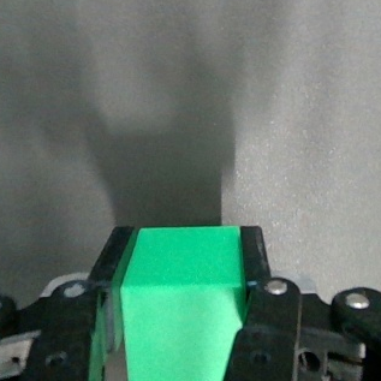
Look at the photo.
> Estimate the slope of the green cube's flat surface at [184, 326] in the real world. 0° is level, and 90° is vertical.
6 degrees
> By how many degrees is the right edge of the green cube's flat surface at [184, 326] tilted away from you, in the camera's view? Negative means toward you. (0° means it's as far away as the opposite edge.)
-6
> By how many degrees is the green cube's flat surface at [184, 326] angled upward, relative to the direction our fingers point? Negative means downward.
-9
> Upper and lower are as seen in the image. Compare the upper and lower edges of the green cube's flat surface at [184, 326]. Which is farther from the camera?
the lower edge
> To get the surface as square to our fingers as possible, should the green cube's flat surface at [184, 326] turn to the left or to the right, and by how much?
turn it to the right by 1 degree
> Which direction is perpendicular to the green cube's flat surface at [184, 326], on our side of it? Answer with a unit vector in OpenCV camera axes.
(-0.07, 0.43, -0.90)
